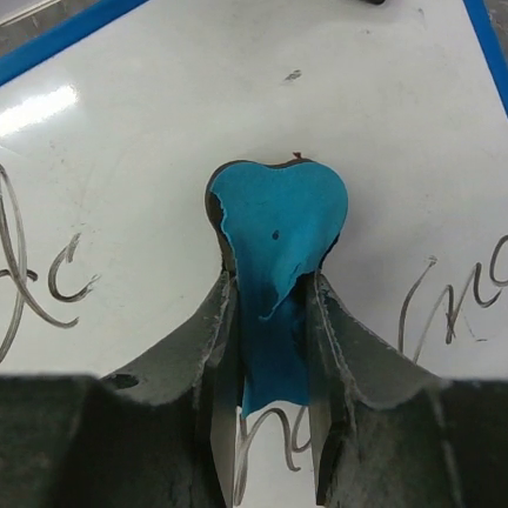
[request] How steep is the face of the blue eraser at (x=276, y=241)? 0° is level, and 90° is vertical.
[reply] 30°.
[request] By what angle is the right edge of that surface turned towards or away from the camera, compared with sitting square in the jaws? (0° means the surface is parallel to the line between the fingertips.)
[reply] Away by 8°.
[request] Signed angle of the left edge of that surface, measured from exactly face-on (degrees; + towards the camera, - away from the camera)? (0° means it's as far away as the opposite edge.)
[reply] 8
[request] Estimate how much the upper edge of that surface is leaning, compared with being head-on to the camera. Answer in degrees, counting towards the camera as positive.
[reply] 0
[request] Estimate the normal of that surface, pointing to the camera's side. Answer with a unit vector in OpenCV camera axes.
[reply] (0.09, 0.02, -1.00)
